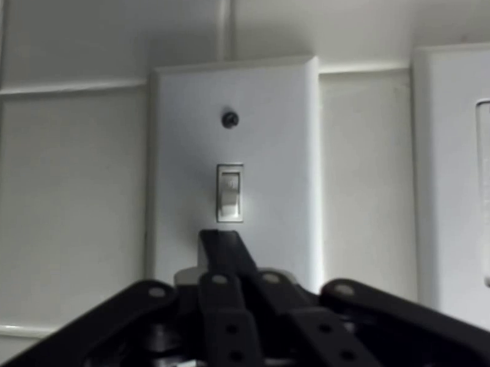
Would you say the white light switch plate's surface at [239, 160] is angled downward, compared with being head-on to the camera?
No
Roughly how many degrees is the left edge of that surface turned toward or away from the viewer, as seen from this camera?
Away from the viewer by 1°
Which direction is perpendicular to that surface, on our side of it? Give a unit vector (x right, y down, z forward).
x=0.00, y=-0.18, z=-0.98
